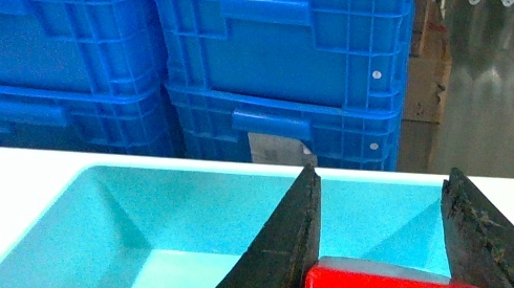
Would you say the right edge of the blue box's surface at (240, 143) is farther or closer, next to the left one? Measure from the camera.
Closer
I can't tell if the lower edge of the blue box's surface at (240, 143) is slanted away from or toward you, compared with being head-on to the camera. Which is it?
Away
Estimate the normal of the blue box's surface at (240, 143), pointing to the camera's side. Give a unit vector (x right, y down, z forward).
x=-0.34, y=0.65, z=-0.69
